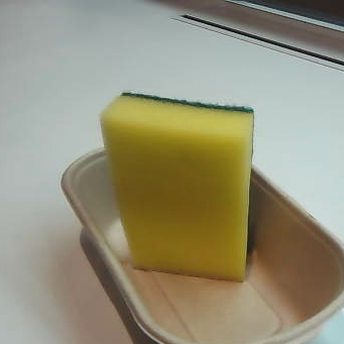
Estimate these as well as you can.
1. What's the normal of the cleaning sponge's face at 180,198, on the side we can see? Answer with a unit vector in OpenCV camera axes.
x=-0.24, y=0.59, z=-0.77
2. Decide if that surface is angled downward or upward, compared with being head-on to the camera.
Down.
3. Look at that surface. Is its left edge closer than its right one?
No.
